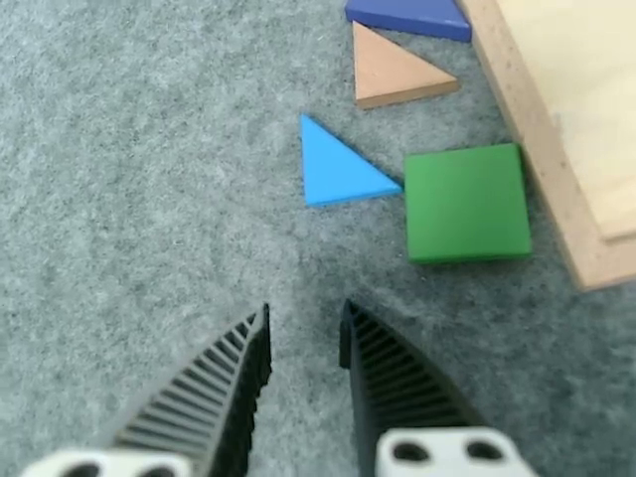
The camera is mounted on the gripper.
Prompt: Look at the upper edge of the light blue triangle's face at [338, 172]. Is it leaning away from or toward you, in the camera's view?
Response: Away.

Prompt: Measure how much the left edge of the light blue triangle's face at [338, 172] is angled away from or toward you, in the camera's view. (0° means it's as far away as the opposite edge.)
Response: Away by 12 degrees.

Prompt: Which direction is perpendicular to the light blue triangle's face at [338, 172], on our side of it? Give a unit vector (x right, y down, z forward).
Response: (-0.24, -0.21, -0.95)

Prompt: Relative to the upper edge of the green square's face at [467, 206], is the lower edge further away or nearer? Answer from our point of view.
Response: Nearer.

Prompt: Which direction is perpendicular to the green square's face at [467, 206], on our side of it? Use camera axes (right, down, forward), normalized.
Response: (-0.27, -0.23, -0.93)

